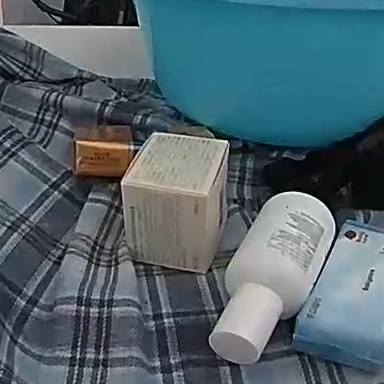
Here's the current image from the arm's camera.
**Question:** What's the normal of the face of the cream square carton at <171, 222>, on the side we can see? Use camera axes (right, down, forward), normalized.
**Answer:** (-0.24, 0.56, -0.79)

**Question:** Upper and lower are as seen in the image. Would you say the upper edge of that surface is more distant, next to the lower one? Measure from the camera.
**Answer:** Nope

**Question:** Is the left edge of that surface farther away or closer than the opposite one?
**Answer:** Farther away

